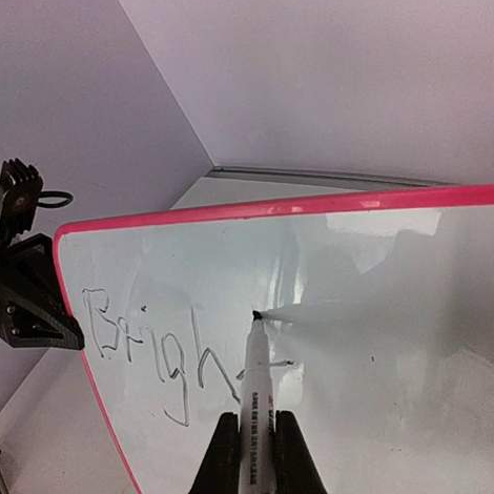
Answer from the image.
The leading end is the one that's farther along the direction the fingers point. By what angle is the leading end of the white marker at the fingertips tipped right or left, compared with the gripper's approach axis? 1 degree right.
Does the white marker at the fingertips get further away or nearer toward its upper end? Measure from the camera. Further away.
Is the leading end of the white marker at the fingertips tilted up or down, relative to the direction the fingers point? Down.
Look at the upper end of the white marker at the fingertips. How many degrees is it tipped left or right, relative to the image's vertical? 1 degree right.
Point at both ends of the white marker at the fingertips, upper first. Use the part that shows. (x=259, y=312) and (x=255, y=493)
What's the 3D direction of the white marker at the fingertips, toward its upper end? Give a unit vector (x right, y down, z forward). [0.04, -0.24, 0.97]
